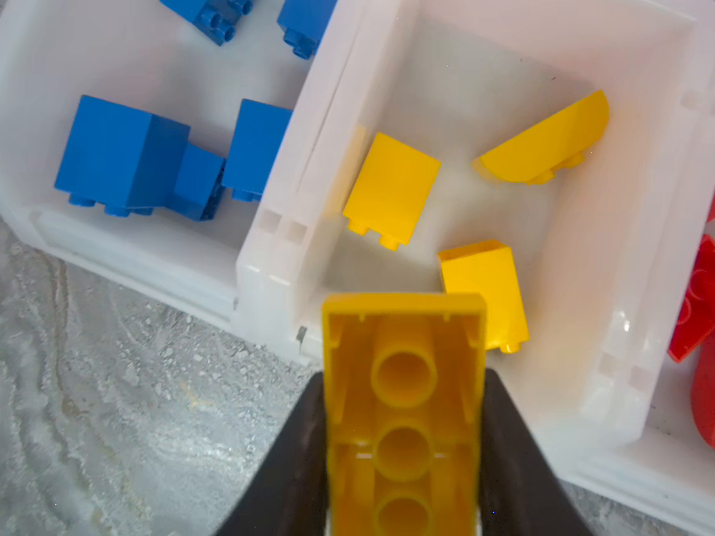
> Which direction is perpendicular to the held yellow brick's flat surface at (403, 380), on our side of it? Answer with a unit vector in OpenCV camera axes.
x=-0.09, y=0.32, z=-0.94
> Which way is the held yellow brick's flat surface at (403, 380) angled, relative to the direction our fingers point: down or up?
up
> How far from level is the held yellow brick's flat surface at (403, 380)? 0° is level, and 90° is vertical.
11 deg
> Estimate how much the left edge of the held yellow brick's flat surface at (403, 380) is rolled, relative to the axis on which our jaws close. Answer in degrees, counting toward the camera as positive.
1
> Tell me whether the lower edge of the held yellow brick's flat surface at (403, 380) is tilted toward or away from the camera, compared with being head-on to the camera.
away from the camera
